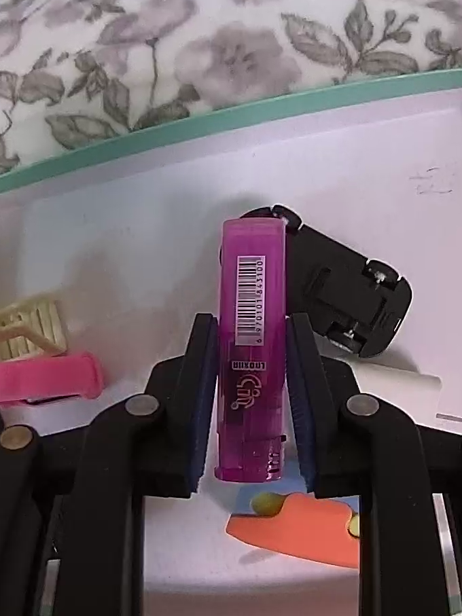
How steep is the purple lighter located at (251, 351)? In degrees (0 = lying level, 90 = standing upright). 5°
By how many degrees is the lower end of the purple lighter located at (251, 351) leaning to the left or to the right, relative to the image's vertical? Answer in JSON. {"direction": "left", "degrees": 1}
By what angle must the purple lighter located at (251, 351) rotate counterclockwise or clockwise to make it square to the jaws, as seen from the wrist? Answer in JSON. {"turn": "CCW", "degrees": 1}
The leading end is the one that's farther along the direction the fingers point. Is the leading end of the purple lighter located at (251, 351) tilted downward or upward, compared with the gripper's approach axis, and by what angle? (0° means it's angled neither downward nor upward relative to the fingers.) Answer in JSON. {"direction": "up", "degrees": 60}
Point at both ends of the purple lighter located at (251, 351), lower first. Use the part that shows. (250, 482) and (253, 218)
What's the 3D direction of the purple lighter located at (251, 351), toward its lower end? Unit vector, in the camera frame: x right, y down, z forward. [-0.02, 1.00, -0.04]
